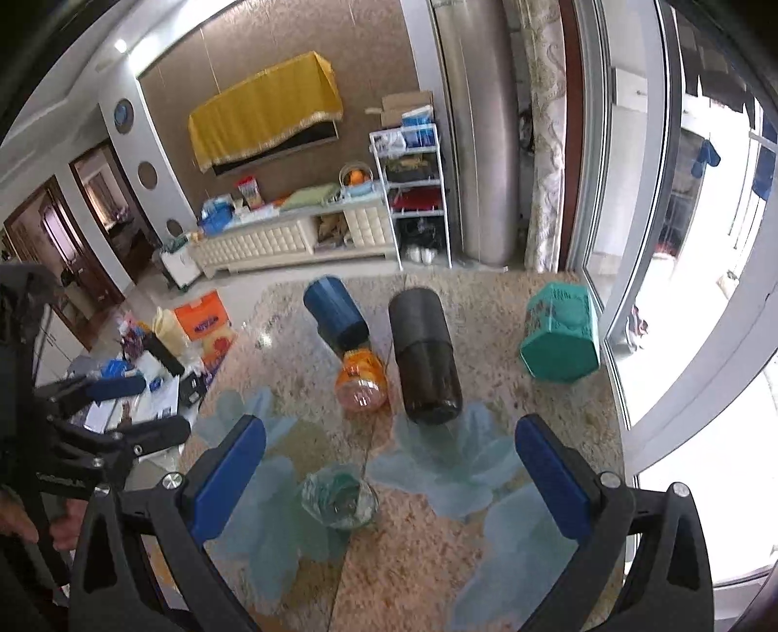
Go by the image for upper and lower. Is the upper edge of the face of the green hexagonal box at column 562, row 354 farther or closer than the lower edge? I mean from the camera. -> Closer
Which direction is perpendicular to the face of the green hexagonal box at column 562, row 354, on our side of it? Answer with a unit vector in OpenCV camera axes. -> x=-0.41, y=0.70, z=-0.59
